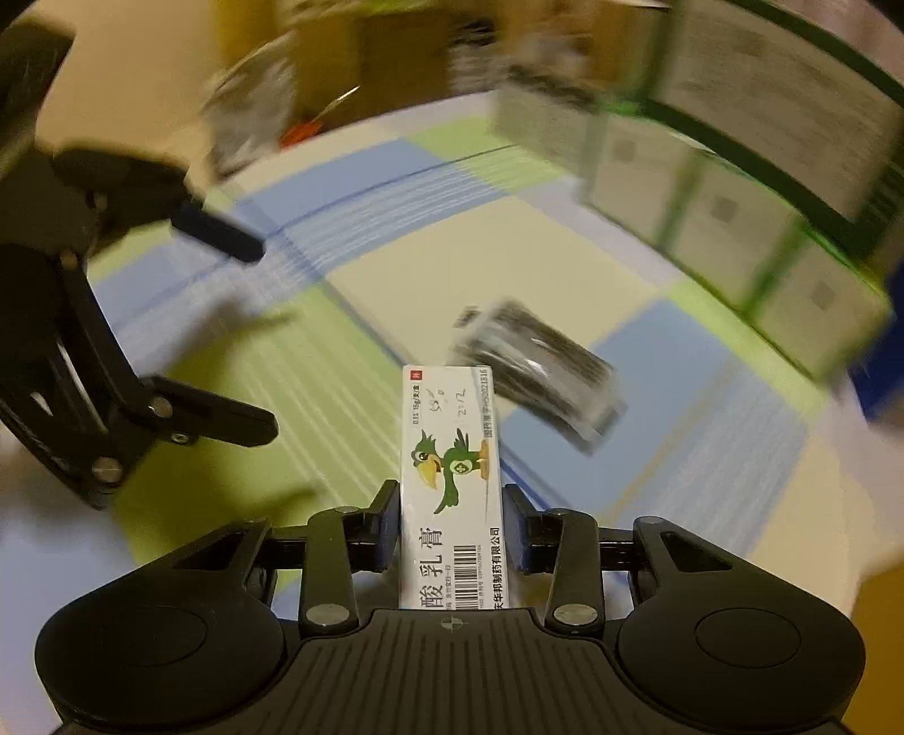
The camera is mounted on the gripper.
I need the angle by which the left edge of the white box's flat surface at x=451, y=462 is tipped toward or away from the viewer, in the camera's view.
Away by 2°

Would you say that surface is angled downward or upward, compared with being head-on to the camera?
Up

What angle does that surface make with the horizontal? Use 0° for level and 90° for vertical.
6°

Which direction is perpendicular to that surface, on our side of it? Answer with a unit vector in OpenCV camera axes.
[-0.04, -0.64, -0.77]

